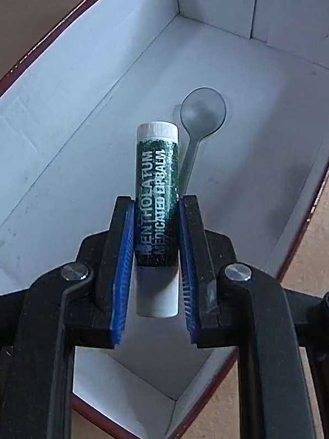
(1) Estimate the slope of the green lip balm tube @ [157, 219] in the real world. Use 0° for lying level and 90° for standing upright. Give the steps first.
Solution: Ends: upper [157, 121]; lower [157, 317]
Axis, lower to upper (right, down, forward): x=-0.01, y=-1.00, z=0.08
Up: x=-0.10, y=-0.28, z=-0.96
Result: 12 deg
